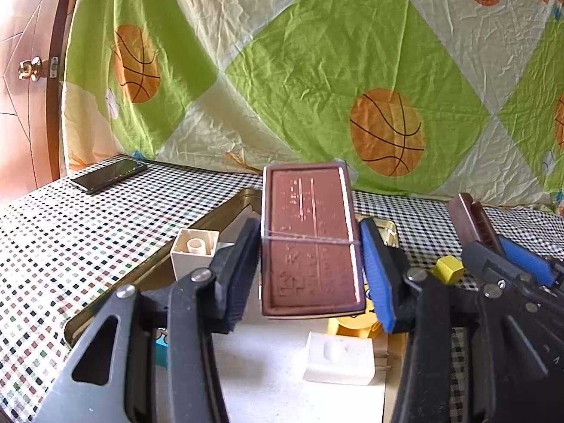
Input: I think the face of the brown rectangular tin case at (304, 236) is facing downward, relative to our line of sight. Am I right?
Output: No
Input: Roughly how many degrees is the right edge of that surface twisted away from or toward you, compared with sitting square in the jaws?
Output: 1° away from me
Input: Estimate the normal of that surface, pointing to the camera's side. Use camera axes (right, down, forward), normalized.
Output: [-0.05, -0.42, -0.90]
